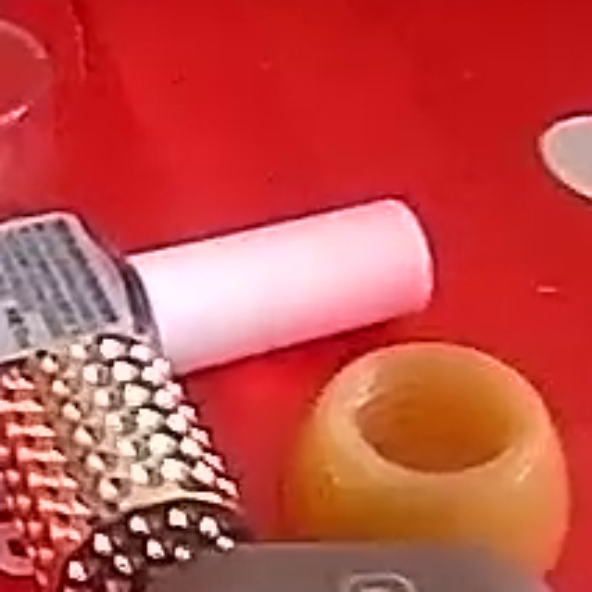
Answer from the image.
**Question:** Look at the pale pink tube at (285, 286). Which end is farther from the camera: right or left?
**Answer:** the right end

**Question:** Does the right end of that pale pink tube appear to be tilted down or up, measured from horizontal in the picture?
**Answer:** up

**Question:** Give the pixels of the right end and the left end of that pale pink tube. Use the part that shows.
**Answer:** (429, 249) and (140, 322)

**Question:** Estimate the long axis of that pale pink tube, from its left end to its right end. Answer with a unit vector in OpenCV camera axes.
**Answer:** (0.89, -0.23, 0.39)

